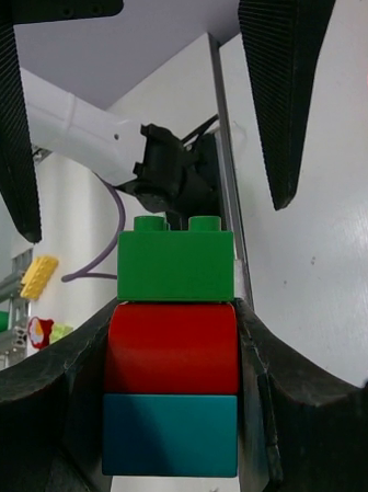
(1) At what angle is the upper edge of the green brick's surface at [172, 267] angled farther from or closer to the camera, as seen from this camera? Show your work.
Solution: Normal (right, down, forward): (-0.04, -0.08, -1.00)
Result: 2 deg farther
